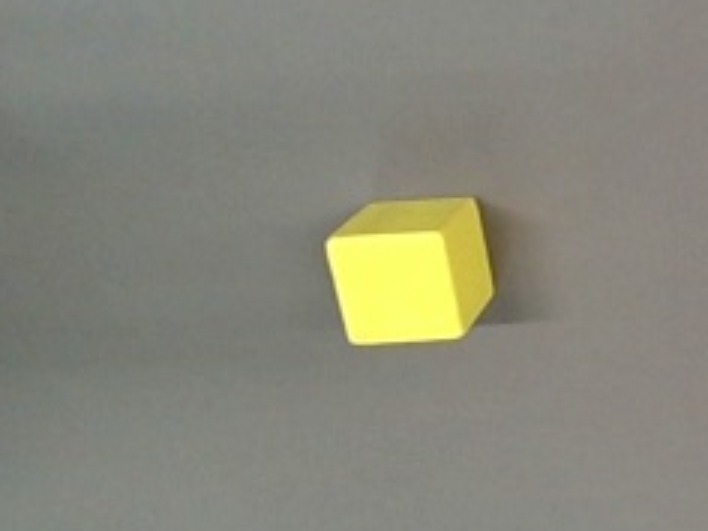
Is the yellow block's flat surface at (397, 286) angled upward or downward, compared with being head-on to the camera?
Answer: Downward
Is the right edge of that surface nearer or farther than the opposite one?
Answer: Nearer
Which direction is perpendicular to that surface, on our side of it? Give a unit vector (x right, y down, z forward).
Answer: x=-0.33, y=0.32, z=-0.89
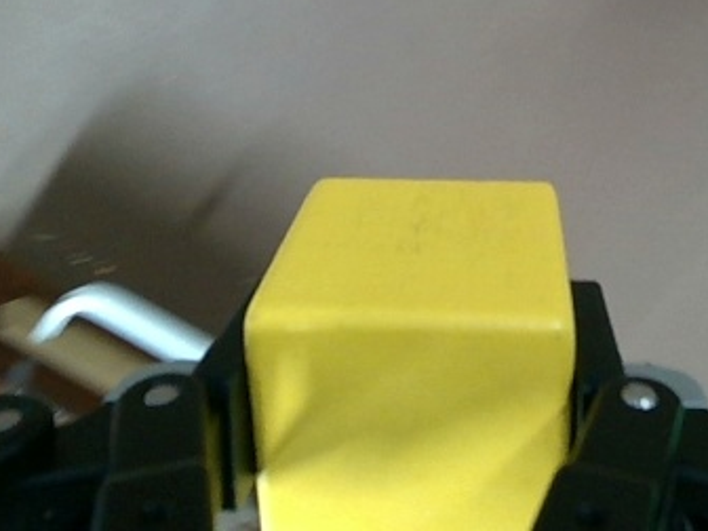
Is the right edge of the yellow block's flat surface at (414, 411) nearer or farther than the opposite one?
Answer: Nearer
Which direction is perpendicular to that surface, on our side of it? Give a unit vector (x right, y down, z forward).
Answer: x=-0.20, y=0.51, z=-0.84
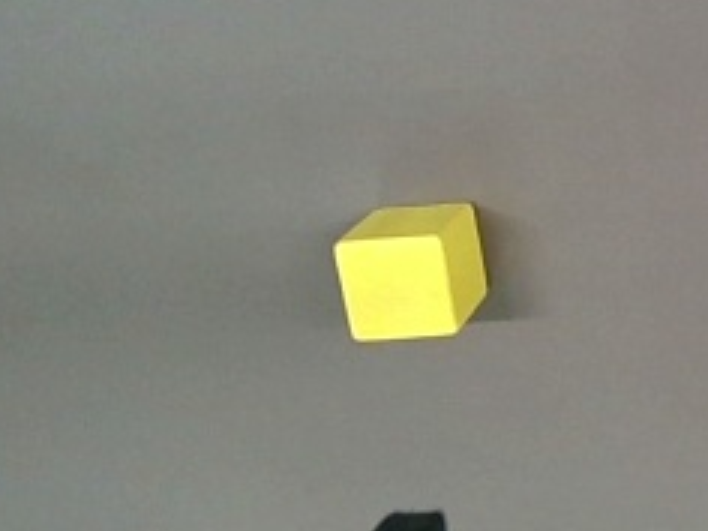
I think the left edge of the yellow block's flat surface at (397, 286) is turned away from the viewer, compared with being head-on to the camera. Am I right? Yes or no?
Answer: Yes
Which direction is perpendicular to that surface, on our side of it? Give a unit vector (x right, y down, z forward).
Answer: x=-0.35, y=0.32, z=-0.88
